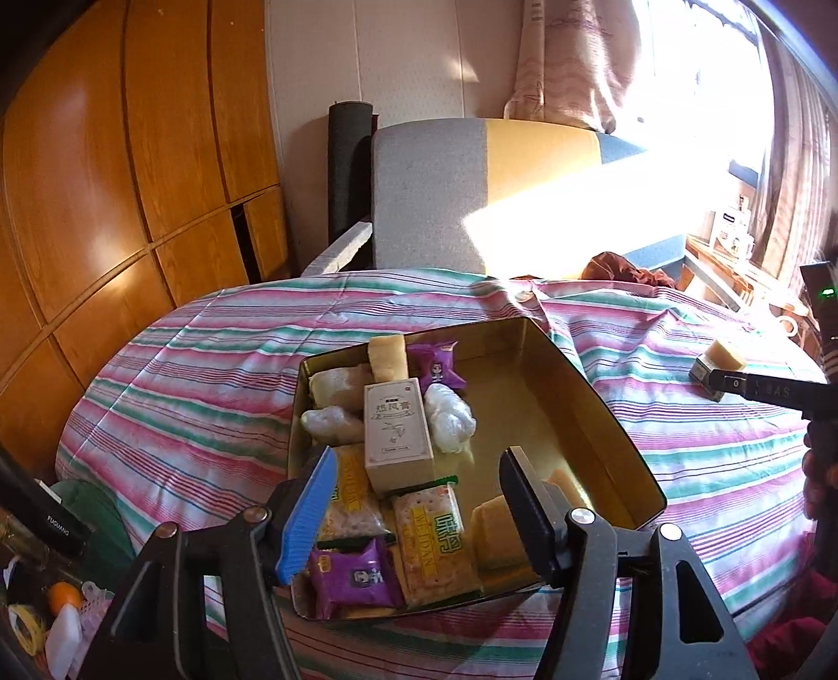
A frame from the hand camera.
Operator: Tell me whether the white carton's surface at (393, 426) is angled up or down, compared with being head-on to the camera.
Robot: Up
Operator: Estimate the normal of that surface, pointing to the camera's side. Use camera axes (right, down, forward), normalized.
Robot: [-0.09, -0.83, -0.55]
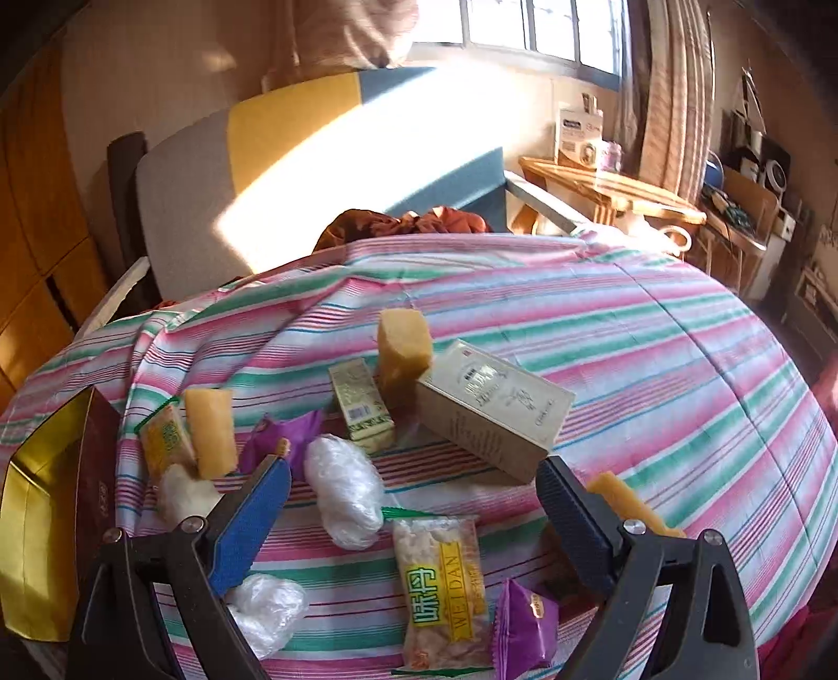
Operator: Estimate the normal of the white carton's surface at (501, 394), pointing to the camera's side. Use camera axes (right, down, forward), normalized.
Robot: [-0.05, -0.75, -0.66]
